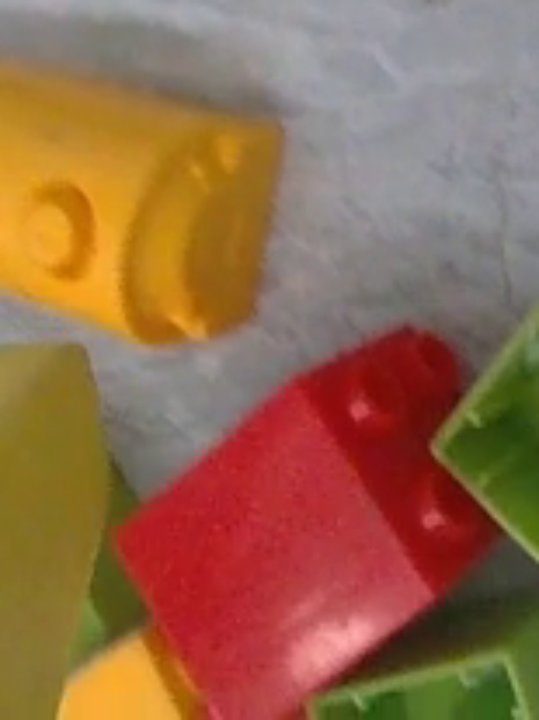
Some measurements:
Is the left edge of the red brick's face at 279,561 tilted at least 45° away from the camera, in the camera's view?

no

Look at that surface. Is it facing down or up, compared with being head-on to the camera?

down

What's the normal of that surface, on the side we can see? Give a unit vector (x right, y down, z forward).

(-0.54, 0.22, -0.81)

